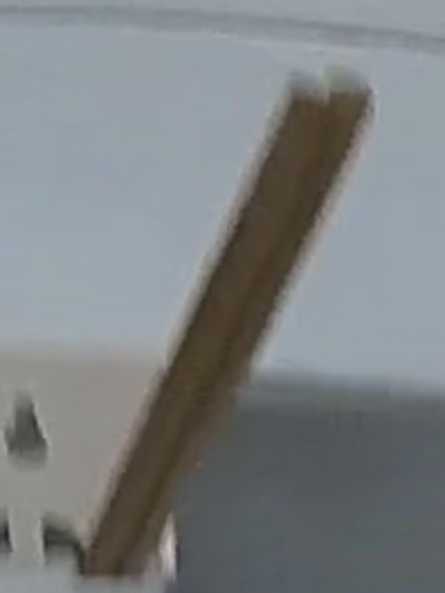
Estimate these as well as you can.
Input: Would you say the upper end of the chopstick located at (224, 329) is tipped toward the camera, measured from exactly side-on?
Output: Yes
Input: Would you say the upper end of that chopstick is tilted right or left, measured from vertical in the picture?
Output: Right
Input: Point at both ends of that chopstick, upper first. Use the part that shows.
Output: (340, 77) and (100, 582)
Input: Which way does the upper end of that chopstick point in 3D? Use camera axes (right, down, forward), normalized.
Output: [0.34, -0.71, -0.61]
